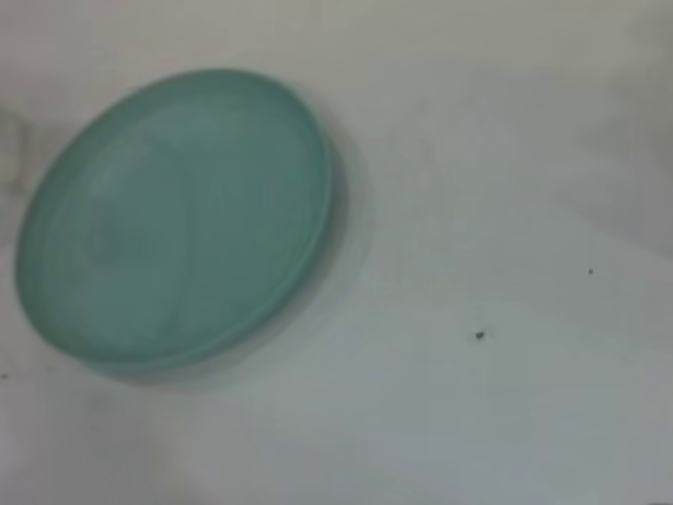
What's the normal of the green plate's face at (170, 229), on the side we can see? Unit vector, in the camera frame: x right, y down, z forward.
(-0.37, -0.48, -0.79)
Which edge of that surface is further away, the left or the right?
Left
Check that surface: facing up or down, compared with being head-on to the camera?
Up
